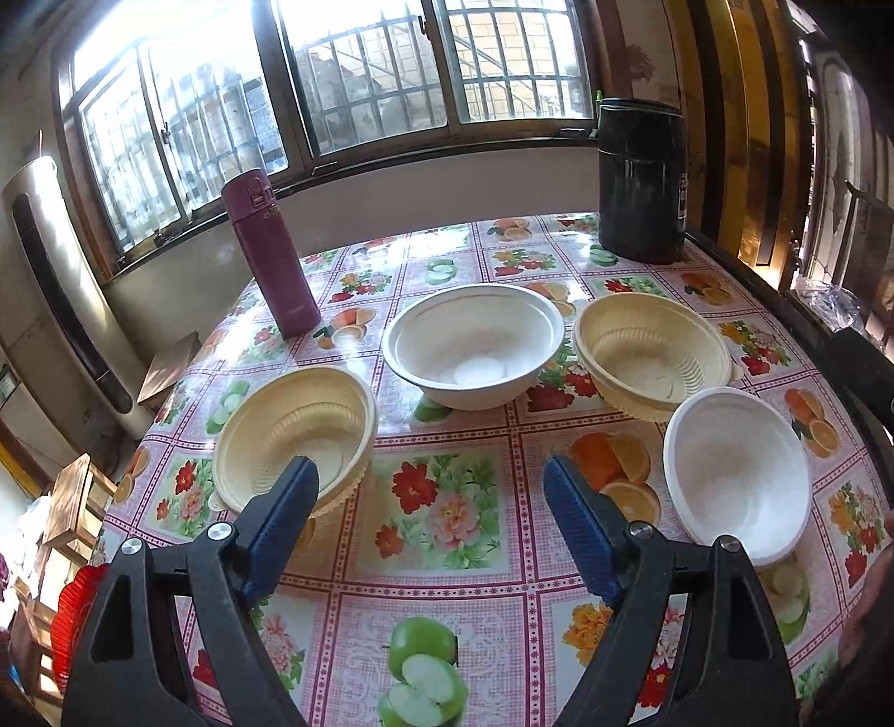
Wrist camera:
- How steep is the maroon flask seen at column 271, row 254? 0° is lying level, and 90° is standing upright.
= 88°
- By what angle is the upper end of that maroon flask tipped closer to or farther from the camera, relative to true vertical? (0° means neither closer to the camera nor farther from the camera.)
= closer to the camera by 1°
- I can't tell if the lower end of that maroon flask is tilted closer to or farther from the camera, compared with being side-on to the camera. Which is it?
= farther from the camera
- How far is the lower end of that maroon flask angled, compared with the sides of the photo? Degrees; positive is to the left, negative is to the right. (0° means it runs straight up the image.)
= -21
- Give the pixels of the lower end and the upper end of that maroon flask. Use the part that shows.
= column 304, row 335 and column 242, row 173
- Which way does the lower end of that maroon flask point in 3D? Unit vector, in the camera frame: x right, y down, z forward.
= x=0.13, y=0.75, z=0.65
